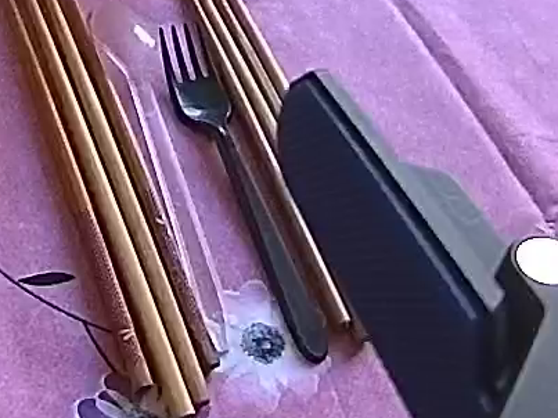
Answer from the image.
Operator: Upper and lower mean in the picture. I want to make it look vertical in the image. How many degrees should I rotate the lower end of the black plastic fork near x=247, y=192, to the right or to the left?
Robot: turn it left by 25 degrees
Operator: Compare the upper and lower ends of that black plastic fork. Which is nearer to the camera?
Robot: lower
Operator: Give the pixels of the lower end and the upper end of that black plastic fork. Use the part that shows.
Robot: x=322, y=359 and x=166, y=25
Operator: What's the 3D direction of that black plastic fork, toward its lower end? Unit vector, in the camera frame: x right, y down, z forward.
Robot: x=0.42, y=0.83, z=-0.38
